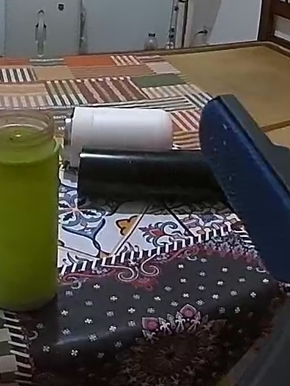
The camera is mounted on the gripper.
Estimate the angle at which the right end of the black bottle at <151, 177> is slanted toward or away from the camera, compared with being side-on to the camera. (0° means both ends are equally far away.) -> Away by 7°
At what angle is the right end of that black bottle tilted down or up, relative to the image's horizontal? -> 0°
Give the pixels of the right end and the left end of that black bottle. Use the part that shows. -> <225, 175> and <77, 175>
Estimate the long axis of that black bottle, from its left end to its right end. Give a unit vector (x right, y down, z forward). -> x=0.99, y=0.04, z=0.11
